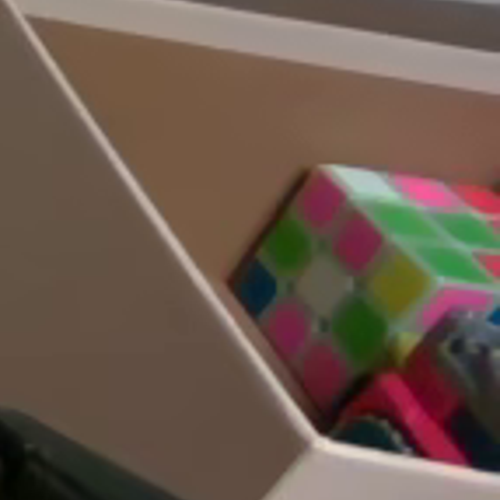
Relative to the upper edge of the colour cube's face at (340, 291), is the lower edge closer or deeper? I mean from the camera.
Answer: Closer
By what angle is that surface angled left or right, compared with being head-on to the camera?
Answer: Left by 51°
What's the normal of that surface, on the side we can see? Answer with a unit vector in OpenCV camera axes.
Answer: x=-0.80, y=-0.14, z=-0.58
